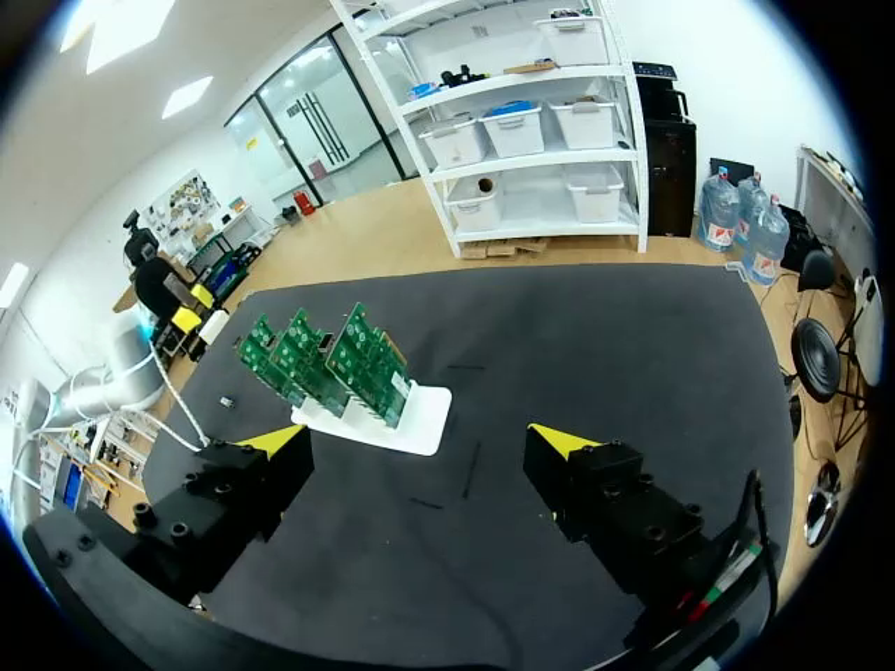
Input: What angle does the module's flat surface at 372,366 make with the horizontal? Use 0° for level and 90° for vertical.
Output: 88°.
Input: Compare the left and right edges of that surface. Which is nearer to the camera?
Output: The left edge.
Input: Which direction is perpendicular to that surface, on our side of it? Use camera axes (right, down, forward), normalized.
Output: x=0.93, y=0.01, z=-0.38
